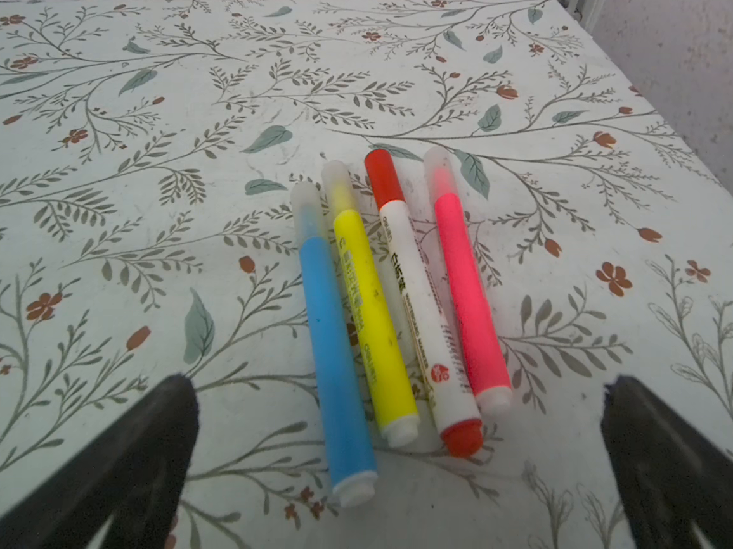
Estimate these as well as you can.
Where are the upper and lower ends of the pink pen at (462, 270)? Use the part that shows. (431, 147) and (498, 414)
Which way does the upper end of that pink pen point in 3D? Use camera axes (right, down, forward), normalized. (-0.07, -0.83, 0.55)
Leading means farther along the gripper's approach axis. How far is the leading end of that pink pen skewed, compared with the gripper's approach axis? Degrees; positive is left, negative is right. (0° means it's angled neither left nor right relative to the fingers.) 7
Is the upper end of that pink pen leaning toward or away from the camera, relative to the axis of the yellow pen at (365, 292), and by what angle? Away by 4 deg.
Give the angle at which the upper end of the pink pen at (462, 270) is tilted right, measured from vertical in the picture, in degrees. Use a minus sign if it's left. -14
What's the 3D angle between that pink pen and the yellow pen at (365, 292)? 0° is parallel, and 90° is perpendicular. 10 deg.
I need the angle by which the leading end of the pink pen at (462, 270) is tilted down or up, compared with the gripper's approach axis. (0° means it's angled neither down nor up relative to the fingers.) Up by 16 deg.
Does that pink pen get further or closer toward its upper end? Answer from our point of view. Further.
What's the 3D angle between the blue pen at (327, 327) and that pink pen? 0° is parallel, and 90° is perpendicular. 10 deg.
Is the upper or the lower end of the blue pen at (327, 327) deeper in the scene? Upper.
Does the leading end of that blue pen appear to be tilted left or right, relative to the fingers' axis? Left.
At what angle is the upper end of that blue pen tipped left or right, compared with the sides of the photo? Left by 10 deg.
